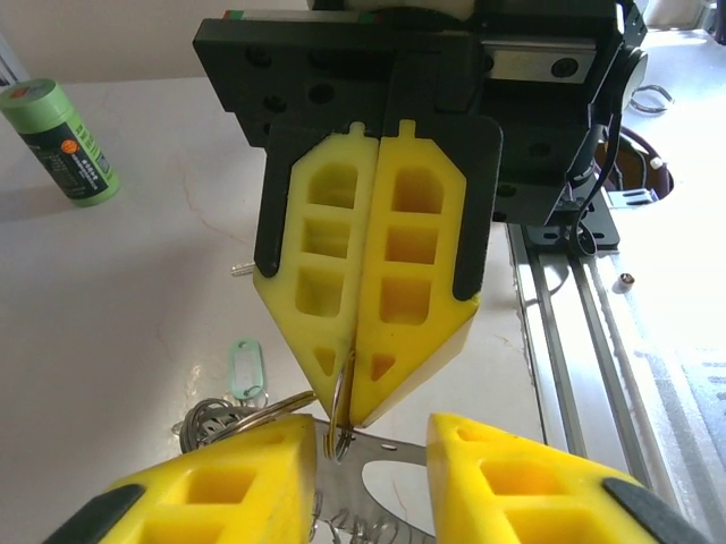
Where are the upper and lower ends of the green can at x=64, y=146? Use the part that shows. x=18, y=83 and x=102, y=201
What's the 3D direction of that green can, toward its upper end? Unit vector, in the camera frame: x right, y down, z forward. (-0.10, -0.64, -0.76)
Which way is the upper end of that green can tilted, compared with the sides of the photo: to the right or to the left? left
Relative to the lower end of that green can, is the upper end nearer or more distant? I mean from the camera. nearer
